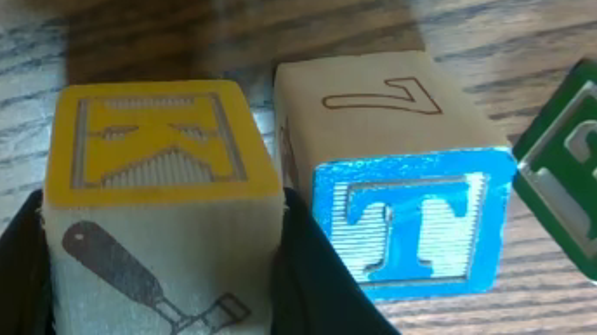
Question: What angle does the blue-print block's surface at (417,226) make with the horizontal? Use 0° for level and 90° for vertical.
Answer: 4 degrees

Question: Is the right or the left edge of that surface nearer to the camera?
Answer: the left edge

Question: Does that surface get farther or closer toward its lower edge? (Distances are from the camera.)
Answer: farther

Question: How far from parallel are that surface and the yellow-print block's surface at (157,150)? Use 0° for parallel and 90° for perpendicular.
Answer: 85 degrees

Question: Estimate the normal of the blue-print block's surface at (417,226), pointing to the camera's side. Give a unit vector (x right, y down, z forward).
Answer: [0.22, 0.58, -0.79]

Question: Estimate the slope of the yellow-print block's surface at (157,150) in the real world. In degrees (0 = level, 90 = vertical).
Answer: 88 degrees

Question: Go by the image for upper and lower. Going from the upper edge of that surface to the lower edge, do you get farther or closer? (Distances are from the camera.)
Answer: closer

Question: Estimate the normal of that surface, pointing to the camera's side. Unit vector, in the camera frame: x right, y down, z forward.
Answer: [0.11, -0.76, -0.64]

